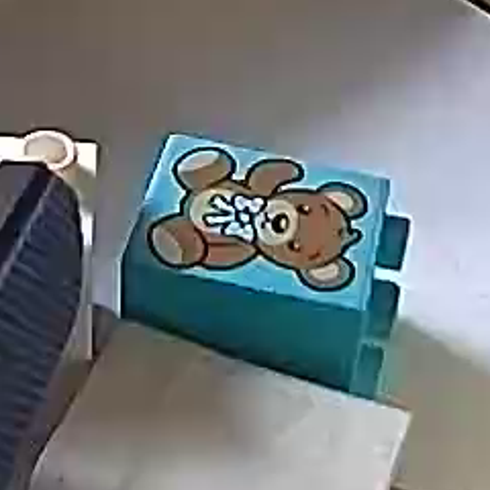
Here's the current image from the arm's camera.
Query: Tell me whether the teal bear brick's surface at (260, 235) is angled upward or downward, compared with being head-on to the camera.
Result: Up.
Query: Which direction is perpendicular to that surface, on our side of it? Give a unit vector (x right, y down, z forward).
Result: [0.09, -0.69, -0.72]
